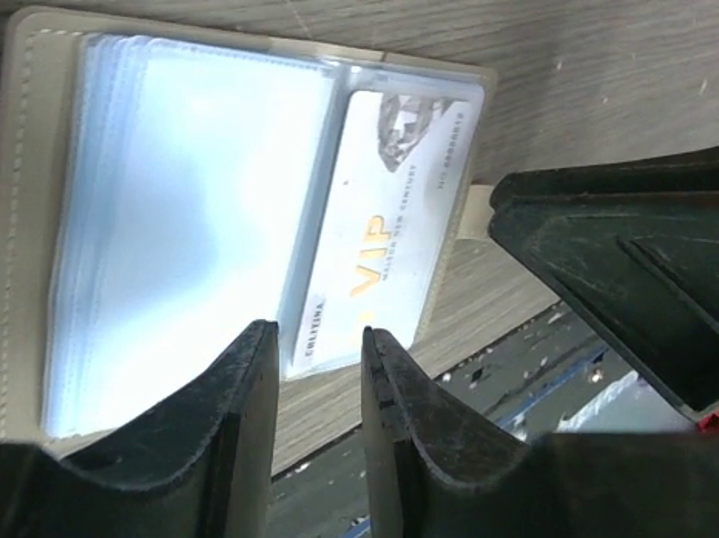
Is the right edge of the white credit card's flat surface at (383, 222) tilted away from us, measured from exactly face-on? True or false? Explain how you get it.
Normal (right, down, forward): (0.68, 0.42, -0.60)
Result: true

